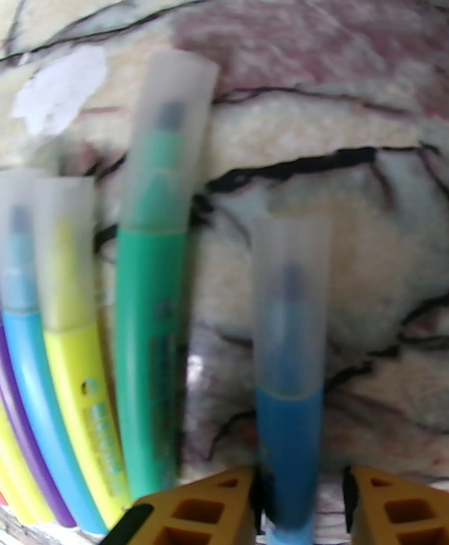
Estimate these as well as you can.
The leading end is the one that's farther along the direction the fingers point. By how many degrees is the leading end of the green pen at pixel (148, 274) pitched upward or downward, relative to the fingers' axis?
74 degrees up
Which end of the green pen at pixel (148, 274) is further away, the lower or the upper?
Lower
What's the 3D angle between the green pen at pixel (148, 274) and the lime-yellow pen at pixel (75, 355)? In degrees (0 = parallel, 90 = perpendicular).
5 degrees
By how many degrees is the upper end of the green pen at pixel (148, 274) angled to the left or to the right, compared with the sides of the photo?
3 degrees right
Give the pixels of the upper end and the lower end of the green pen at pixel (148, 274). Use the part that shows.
(185, 51) and (159, 500)
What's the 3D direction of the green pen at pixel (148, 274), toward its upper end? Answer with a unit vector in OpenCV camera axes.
(0.11, -0.97, -0.21)
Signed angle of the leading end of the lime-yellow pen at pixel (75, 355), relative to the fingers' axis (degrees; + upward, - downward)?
73
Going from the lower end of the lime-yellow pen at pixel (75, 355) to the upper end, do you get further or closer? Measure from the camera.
Closer
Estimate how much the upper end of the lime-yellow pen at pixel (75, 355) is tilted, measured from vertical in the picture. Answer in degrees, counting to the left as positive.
9
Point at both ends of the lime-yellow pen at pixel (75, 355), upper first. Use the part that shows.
(68, 177) and (125, 524)
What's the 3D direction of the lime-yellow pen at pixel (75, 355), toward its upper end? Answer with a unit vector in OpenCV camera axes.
(0.03, -0.98, -0.19)
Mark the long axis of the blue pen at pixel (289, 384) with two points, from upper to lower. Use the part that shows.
(293, 216) and (288, 544)
